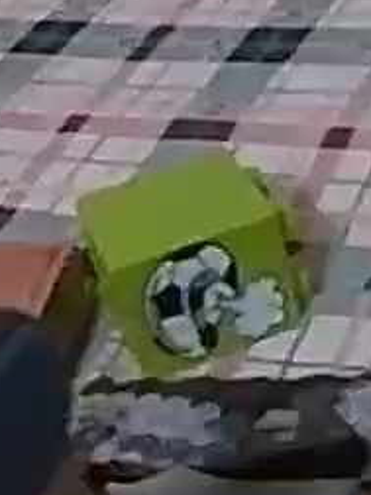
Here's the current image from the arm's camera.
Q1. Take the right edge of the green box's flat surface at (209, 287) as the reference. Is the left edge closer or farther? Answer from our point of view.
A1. Closer.

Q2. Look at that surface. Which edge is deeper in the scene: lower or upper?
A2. The lower edge.

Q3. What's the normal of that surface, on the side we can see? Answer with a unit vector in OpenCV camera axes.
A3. (0.30, 0.47, -0.83)

